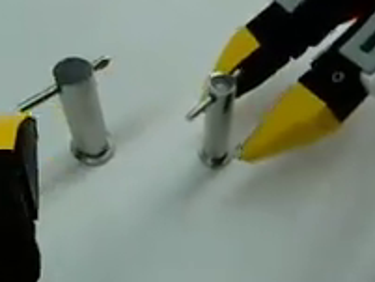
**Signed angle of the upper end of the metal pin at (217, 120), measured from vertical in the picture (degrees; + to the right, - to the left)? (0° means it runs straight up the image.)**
5

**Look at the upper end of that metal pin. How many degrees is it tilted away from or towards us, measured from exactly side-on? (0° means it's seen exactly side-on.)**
52° towards

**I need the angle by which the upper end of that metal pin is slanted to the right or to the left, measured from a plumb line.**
1° left

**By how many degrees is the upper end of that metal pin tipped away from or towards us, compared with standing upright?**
1° away

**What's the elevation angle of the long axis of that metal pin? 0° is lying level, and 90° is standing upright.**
88°

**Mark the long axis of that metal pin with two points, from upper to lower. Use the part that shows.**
(221, 73) and (213, 167)

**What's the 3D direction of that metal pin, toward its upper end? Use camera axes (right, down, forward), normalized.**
[0.00, -0.58, -0.81]

